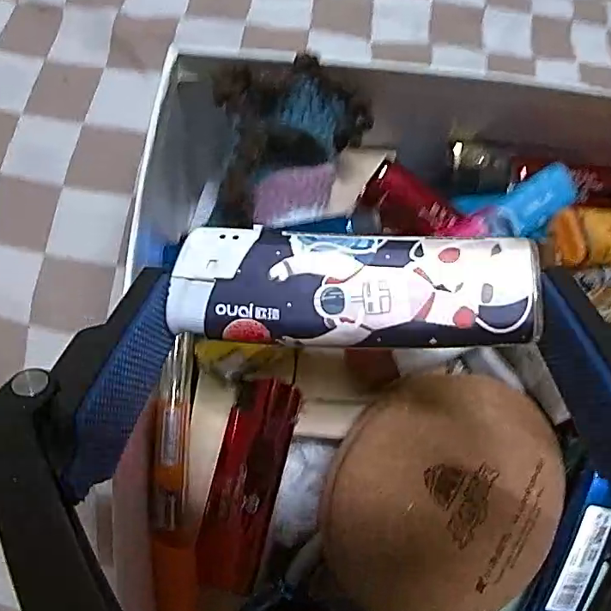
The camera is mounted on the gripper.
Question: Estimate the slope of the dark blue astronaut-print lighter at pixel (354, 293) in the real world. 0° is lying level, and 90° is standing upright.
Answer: 12 deg.

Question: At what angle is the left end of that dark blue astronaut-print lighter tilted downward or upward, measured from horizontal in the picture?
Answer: 2 deg upward.

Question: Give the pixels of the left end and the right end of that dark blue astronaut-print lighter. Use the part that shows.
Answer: (167, 281) and (541, 292)

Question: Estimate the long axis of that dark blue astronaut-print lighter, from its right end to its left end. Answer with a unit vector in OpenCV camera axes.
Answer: [-1.00, -0.05, 0.08]

